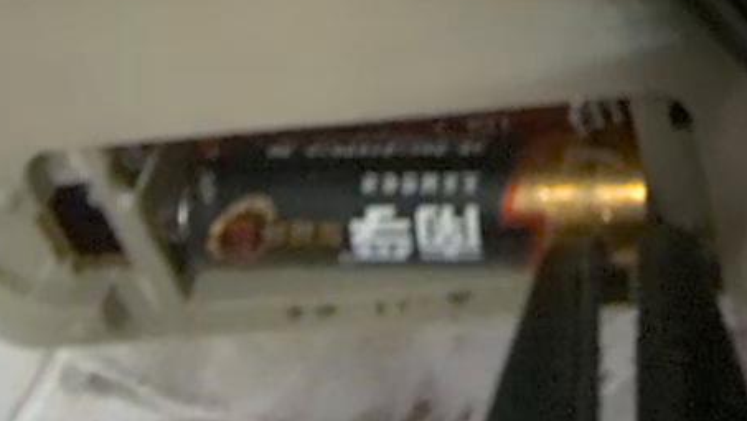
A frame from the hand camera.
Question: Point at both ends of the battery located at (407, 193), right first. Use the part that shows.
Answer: (645, 171) and (149, 216)

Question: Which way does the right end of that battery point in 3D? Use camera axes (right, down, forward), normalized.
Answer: (0.92, -0.03, -0.39)

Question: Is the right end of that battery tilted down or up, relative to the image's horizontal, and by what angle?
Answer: 5 degrees up

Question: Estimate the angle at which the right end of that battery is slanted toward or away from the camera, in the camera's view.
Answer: 22 degrees toward the camera

